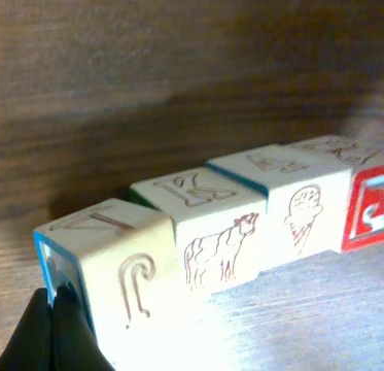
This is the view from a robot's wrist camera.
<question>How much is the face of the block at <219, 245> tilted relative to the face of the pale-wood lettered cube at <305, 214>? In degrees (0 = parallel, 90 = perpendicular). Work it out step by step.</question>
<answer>Normal (right, down, forward): [0.57, 0.29, -0.77]
Other normal: [0.56, 0.31, -0.76]
Result: 2 degrees.</answer>
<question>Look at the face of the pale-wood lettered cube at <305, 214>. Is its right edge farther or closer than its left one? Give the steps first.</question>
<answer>Normal (right, down, forward): [0.56, 0.31, -0.76]
Result: Farther.</answer>
